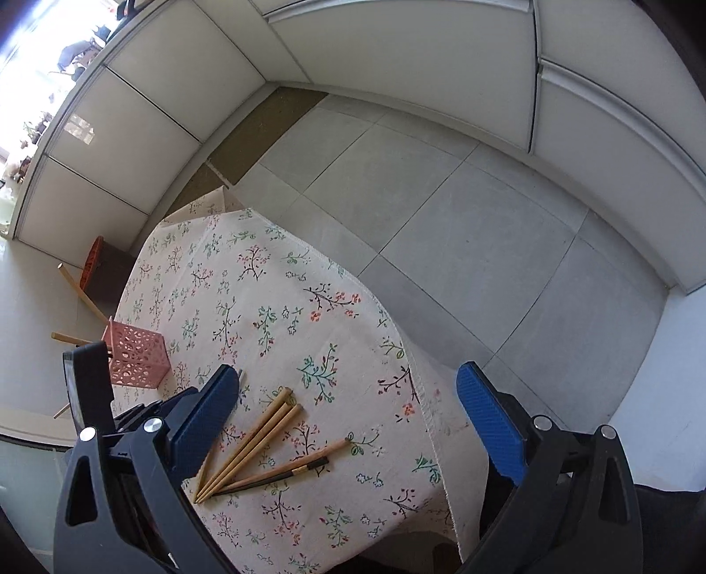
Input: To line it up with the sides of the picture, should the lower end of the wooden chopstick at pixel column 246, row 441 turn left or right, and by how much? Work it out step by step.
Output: Ends: lower column 204, row 493; upper column 289, row 387
Result: turn it right by 39 degrees
